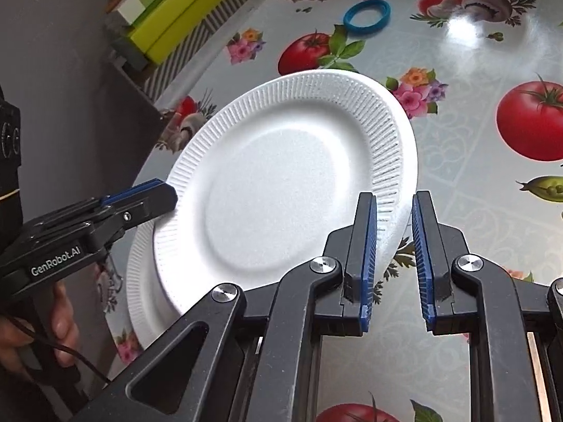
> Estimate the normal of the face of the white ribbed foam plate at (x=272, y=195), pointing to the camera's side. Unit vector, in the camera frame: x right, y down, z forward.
(-0.55, -0.31, -0.78)
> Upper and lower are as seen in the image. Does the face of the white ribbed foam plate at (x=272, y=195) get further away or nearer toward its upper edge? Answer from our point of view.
further away
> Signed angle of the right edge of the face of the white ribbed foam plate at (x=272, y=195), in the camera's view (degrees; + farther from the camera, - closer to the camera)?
-37
